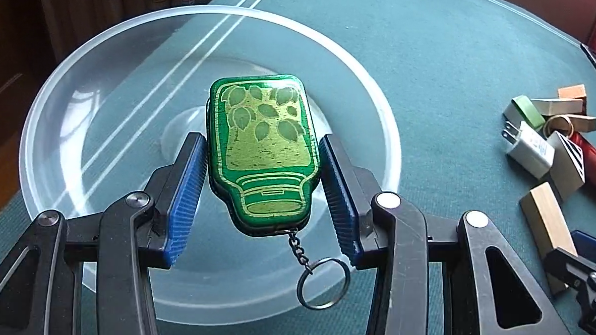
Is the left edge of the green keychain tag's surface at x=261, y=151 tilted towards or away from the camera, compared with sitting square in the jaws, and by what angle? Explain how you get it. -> Normal (right, down, forward): x=0.15, y=-0.32, z=-0.94
Line between the fingertips: x=0.99, y=-0.02, z=0.14
Result: 2° towards
